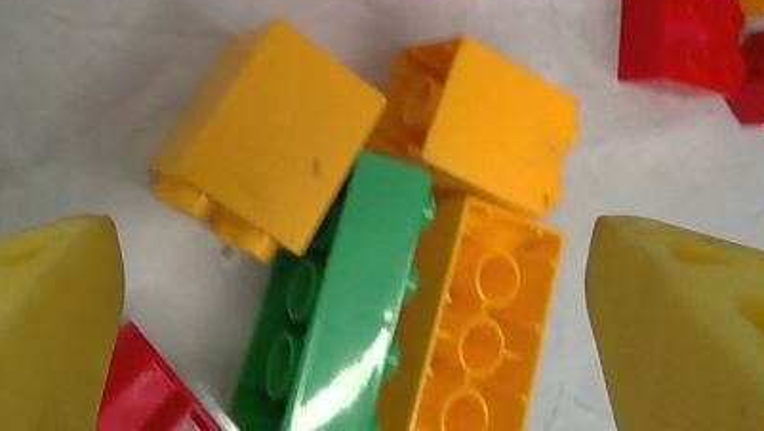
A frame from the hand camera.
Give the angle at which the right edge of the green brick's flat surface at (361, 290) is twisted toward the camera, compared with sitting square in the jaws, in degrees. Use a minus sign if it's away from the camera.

-24

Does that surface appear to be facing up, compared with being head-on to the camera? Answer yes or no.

No.

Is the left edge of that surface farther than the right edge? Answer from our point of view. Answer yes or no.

No.

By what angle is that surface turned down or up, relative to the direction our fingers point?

Up by 38 deg.

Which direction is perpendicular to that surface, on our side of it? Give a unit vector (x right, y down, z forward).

[0.45, 0.09, -0.89]

